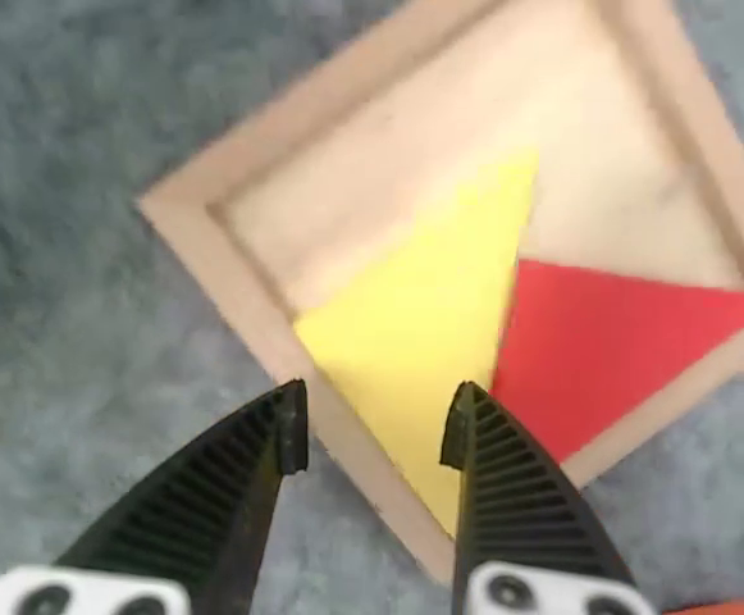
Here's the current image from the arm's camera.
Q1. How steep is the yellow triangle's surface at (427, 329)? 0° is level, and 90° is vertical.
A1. 1 degree.

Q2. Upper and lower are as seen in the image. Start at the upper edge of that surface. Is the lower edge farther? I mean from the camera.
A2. Yes.

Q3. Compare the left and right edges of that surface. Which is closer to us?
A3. Left.

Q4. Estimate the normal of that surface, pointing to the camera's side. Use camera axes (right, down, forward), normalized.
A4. x=0.17, y=0.11, z=-0.98

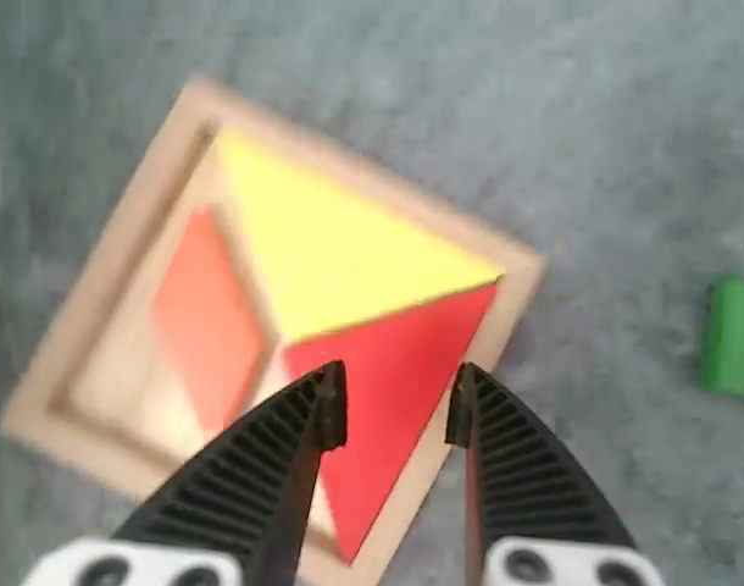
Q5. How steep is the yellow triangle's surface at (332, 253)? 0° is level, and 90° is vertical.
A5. 1 degree.

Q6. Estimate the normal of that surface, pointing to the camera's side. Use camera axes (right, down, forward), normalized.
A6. x=-0.01, y=-0.04, z=-1.00

